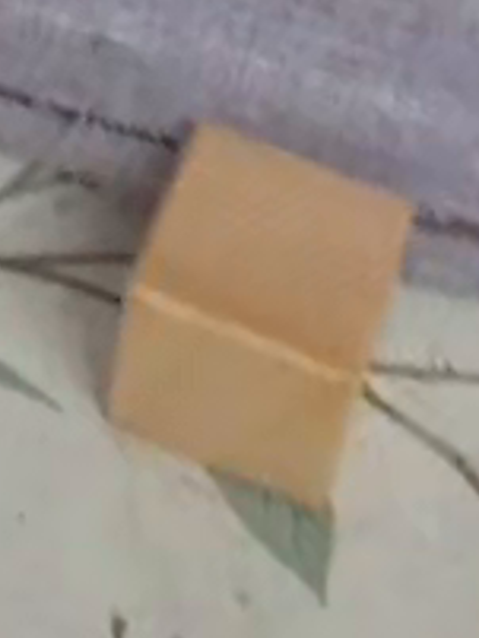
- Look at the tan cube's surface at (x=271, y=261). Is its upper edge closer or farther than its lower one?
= farther
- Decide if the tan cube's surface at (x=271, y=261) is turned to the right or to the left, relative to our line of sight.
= right
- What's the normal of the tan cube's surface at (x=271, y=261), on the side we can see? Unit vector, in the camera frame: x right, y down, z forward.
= (0.15, -0.52, -0.84)
